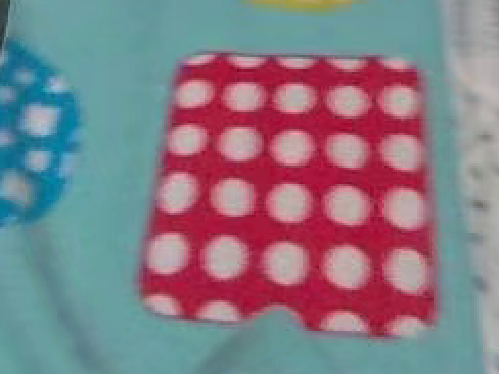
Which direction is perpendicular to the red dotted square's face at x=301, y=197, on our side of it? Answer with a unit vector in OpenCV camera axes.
x=-0.03, y=-0.45, z=-0.89
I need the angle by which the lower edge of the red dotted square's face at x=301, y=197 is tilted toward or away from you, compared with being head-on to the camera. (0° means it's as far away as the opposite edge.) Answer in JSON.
{"direction": "toward", "degrees": 26}
